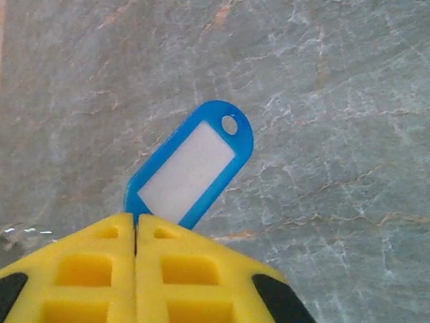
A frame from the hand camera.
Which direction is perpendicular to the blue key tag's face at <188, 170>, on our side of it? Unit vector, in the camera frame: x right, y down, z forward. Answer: [0.12, -0.16, -0.98]
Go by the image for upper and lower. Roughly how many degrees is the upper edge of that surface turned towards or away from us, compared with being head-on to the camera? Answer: 8 degrees away
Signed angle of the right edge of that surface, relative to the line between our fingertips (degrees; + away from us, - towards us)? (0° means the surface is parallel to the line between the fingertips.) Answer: -4
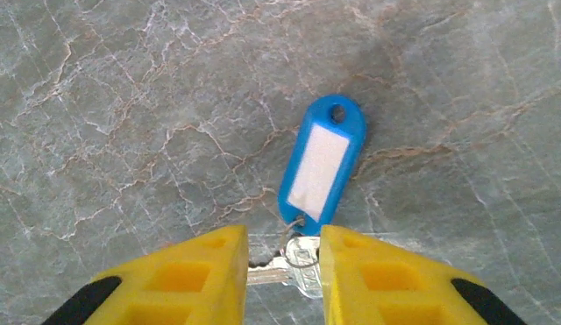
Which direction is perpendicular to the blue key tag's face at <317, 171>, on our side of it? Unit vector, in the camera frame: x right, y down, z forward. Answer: [-0.35, 0.31, -0.88]
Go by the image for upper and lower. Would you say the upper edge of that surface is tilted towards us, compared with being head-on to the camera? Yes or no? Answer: yes
